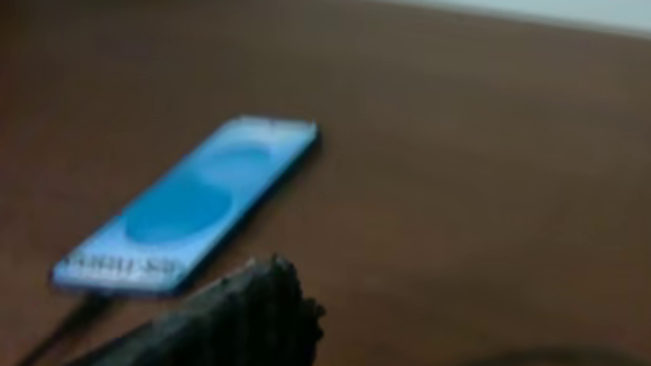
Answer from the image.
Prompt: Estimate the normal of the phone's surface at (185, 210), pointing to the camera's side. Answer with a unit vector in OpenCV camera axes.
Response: (-0.21, -0.80, -0.56)

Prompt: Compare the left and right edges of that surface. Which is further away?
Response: Left

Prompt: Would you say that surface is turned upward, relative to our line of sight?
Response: Yes

